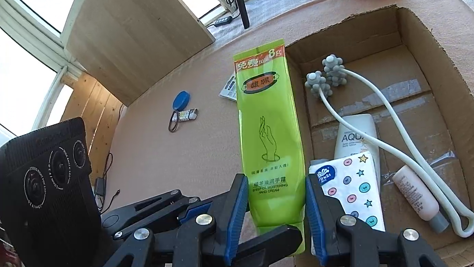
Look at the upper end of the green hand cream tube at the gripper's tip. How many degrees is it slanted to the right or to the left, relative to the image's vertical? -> Left by 7 degrees
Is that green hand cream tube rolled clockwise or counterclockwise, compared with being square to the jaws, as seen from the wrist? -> CCW
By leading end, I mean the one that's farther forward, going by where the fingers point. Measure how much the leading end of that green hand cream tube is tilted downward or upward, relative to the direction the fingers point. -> Up by 51 degrees
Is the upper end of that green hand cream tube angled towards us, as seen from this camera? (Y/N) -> N
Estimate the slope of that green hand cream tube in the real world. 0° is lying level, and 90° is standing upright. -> 8 degrees
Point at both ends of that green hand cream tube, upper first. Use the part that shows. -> (258, 41) and (282, 236)
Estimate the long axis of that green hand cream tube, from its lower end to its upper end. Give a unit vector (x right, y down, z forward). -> x=-0.05, y=-0.92, z=0.38
